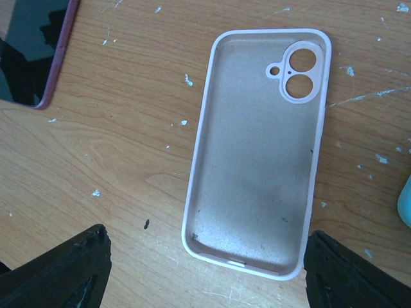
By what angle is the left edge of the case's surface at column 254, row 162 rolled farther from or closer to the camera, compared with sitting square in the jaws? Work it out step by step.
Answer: Normal (right, down, forward): x=-0.33, y=-0.11, z=-0.94
Line between the fingertips: x=1.00, y=-0.01, z=-0.02
Result: farther by 18 degrees
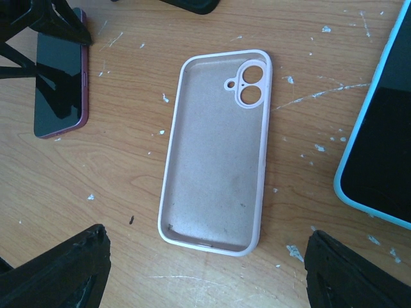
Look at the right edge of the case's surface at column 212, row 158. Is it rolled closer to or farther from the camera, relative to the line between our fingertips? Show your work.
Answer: Normal (right, down, forward): x=-0.38, y=-0.22, z=-0.90
Line between the fingertips: x=1.00, y=-0.01, z=-0.02
Result: closer
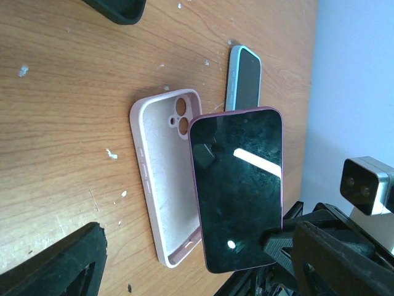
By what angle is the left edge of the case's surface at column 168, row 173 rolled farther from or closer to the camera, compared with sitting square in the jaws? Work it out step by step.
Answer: Normal (right, down, forward): x=0.81, y=0.11, z=-0.57
Line between the fingertips: x=1.00, y=-0.01, z=-0.01
Result: closer by 55 degrees
